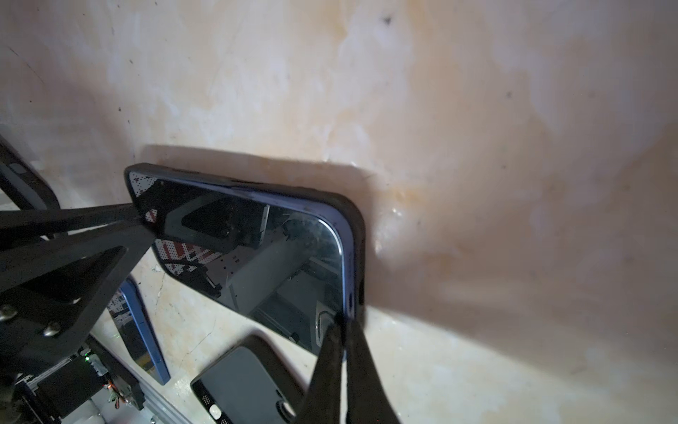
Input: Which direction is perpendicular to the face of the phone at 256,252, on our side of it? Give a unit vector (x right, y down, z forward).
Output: x=-0.45, y=0.38, z=-0.81
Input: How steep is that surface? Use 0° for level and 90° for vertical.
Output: 0°
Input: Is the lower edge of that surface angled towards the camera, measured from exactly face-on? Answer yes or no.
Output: no
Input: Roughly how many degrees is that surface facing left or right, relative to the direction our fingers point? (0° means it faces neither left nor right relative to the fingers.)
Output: left by 26°
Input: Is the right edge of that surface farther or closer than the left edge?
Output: closer
